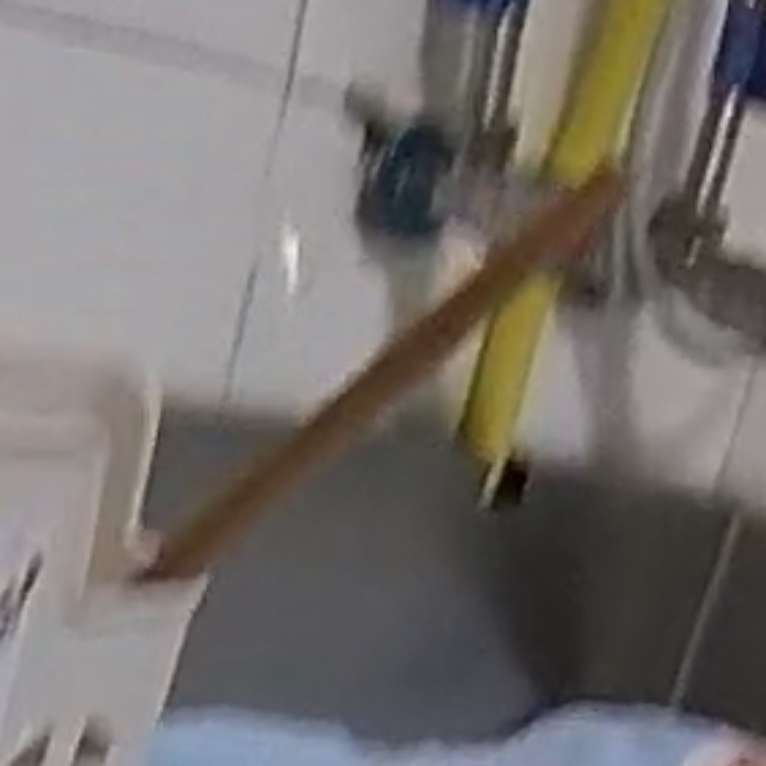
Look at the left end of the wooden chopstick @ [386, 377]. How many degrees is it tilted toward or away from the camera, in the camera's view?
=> away from the camera by 8 degrees
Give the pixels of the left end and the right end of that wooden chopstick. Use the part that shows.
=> [146, 587] and [623, 174]
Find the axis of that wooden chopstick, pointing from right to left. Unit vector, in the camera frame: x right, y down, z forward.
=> x=-0.74, y=0.66, z=0.14
